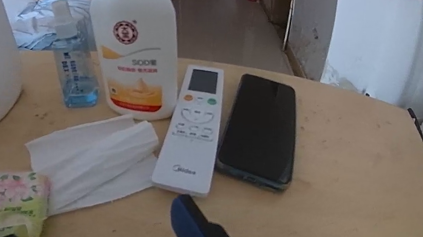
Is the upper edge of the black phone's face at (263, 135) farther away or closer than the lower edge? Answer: Farther away
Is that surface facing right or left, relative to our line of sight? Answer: Right
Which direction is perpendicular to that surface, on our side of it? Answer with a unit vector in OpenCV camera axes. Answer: (0.13, -0.75, -0.65)
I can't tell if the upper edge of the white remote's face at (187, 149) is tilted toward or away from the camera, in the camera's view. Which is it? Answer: Away
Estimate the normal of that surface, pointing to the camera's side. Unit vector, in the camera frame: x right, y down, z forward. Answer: (0.11, -0.75, -0.65)
